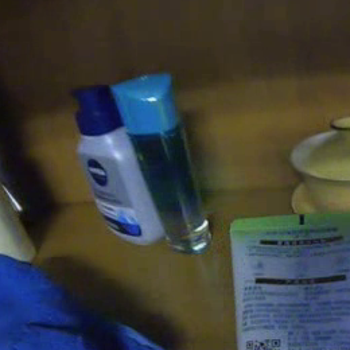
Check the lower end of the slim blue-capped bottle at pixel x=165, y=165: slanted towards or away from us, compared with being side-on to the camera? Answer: away
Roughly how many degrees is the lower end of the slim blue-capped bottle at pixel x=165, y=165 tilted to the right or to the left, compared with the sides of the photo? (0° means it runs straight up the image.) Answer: right by 18°
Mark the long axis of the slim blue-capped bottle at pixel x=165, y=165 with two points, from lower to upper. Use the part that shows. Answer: x=196, y=253 and x=138, y=77
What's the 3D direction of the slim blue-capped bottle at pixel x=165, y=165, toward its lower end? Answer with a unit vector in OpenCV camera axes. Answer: x=0.25, y=0.85, z=0.47
